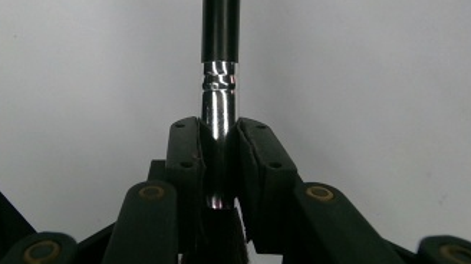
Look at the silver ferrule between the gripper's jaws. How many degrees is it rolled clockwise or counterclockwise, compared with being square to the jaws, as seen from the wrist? 1 degree counterclockwise
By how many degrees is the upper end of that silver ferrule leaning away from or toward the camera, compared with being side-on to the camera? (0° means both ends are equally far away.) 12 degrees toward
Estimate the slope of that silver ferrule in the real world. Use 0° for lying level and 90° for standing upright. 8 degrees
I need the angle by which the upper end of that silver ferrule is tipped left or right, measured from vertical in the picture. 0 degrees
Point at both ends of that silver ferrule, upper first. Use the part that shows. (219, 62) and (219, 208)
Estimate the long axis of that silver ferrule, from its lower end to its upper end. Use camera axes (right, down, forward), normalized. [0.01, -0.98, -0.19]
